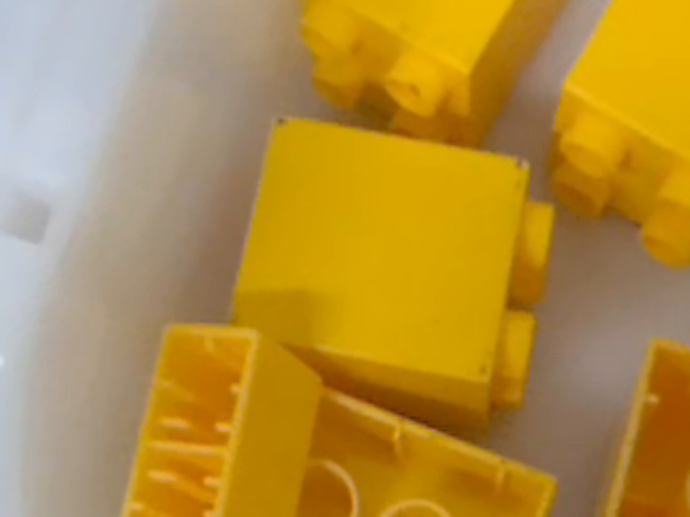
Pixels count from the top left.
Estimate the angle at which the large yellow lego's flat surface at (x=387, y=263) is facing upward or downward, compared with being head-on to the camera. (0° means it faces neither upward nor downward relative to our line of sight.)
16 degrees up
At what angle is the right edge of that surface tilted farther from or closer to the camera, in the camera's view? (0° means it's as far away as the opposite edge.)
5 degrees closer
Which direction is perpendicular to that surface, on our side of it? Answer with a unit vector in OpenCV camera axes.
x=-0.11, y=-0.28, z=-0.95
